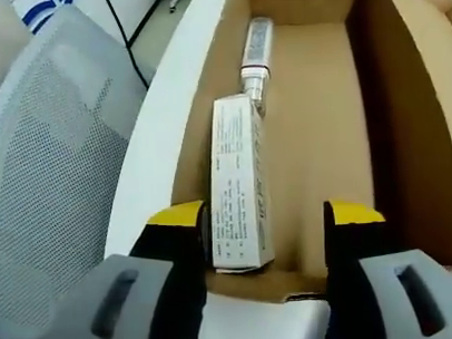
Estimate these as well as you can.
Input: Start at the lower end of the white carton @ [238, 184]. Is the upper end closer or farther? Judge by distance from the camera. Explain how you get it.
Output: Ends: upper [234, 95]; lower [246, 271]
Axis, lower to upper (right, down, forward): [-0.03, -0.96, 0.28]
Result: farther
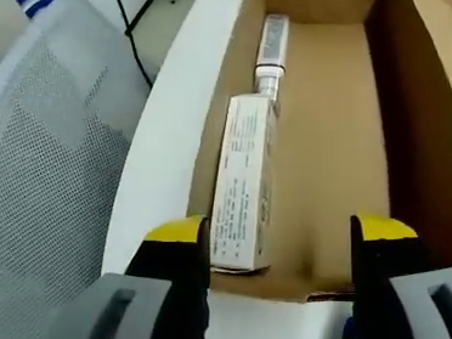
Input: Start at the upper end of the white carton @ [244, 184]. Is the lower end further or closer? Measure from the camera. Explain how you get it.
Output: Ends: lower [236, 273]; upper [254, 94]
Axis, upper to lower (right, down, forward): [-0.14, 0.95, -0.28]
Result: closer
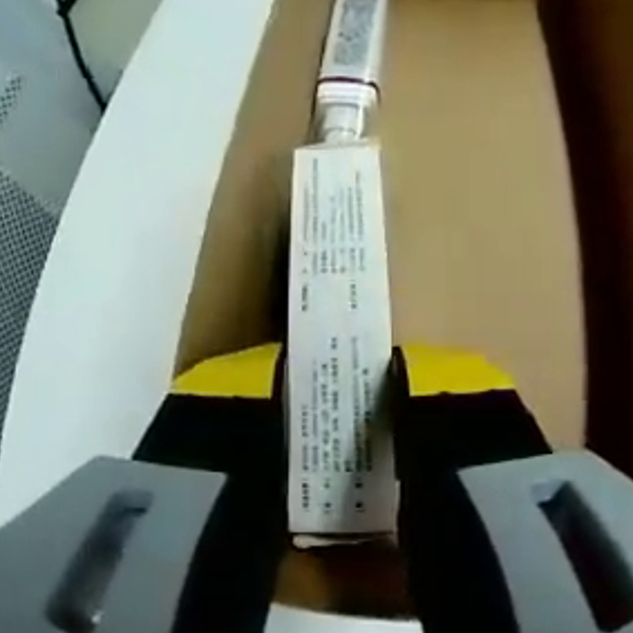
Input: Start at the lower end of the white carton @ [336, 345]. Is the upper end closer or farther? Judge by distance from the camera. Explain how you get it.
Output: Ends: upper [334, 142]; lower [339, 545]
Axis, lower to upper (right, down, forward): [0.01, -0.96, 0.27]
Result: farther
